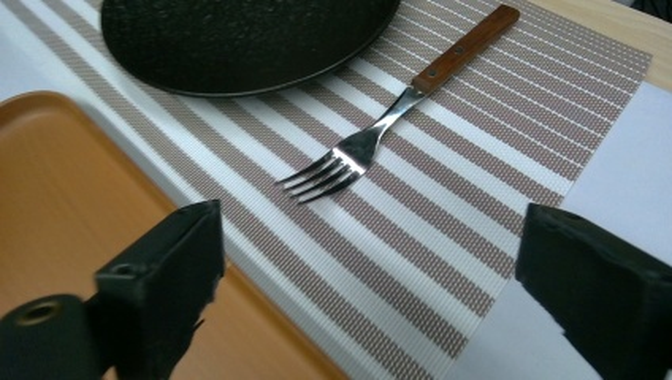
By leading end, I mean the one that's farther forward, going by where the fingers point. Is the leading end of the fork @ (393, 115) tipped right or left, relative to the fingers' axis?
Right.
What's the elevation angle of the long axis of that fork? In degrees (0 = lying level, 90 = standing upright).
5 degrees.
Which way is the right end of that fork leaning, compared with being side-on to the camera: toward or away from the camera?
Away.
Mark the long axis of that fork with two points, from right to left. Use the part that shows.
(511, 4) and (297, 205)
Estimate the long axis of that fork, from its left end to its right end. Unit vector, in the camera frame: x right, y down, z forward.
(0.71, -0.68, 0.21)
